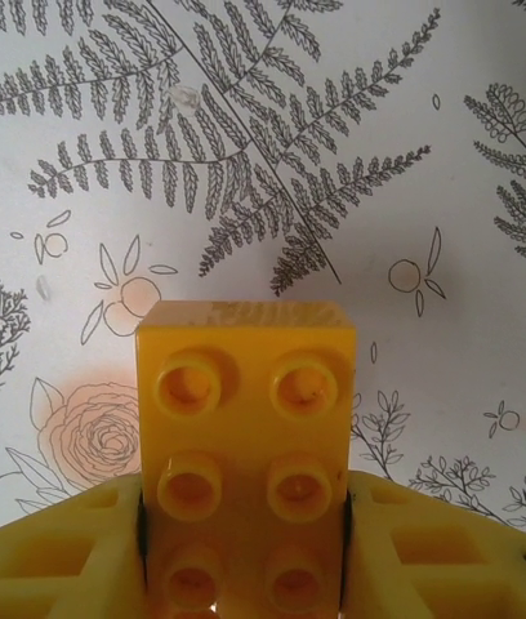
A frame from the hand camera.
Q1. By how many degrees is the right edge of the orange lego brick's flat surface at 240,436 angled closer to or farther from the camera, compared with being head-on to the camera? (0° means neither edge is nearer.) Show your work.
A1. Normal (right, down, forward): (0.04, 0.18, -0.98)
Result: 0°

